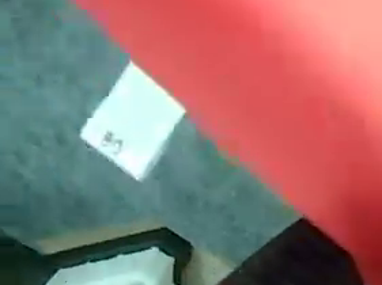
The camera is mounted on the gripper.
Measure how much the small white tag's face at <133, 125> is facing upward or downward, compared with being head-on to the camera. 34° downward
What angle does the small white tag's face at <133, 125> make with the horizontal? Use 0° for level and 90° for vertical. 1°
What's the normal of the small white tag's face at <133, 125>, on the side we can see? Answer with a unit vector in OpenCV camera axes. [-0.38, 0.53, -0.76]
